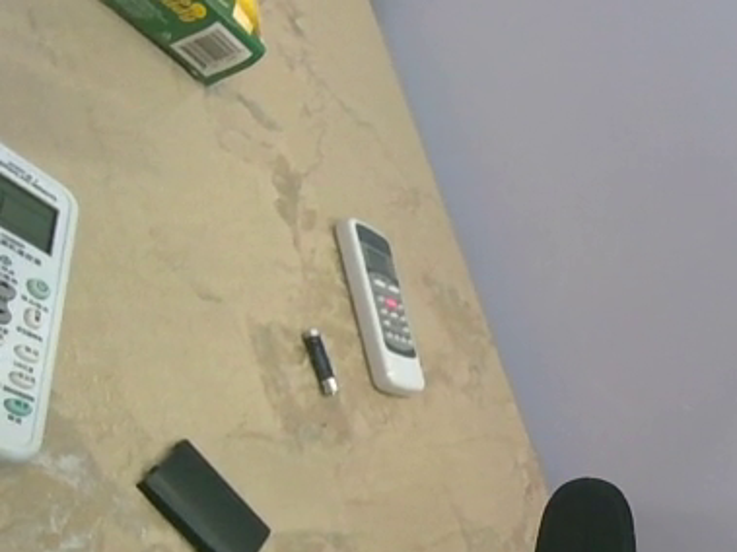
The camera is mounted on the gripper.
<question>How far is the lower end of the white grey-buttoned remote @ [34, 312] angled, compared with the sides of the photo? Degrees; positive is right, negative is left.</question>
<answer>-6</answer>
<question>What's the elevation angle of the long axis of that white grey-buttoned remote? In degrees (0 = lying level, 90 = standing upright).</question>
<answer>1°</answer>
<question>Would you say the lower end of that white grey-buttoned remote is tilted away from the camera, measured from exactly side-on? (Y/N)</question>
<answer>N</answer>
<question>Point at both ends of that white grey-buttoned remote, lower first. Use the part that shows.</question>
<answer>[16, 460] and [51, 160]</answer>
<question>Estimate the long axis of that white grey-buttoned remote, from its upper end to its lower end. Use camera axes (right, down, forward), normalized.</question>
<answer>x=0.03, y=0.78, z=-0.62</answer>
